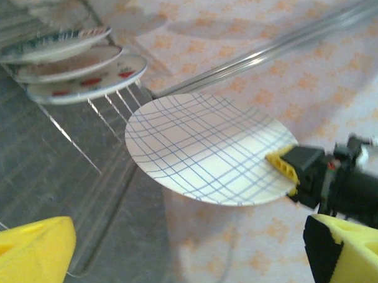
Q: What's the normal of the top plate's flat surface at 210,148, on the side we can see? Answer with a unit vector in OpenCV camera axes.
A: [0.13, -0.79, -0.60]
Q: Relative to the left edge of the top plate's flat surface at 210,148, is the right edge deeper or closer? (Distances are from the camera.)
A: Deeper
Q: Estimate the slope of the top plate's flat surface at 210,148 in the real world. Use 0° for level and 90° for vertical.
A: 55°
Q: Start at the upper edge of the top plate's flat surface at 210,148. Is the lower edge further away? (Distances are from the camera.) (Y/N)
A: N
